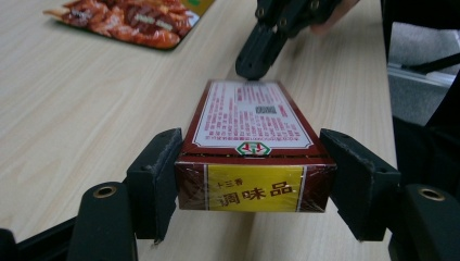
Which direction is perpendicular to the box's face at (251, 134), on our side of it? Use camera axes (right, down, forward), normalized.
(0.00, -0.88, -0.48)
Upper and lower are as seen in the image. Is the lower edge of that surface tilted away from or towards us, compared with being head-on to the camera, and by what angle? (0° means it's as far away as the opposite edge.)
towards by 61 deg
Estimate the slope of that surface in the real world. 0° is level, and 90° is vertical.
27 deg
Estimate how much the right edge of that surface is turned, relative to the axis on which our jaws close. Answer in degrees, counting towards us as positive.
0
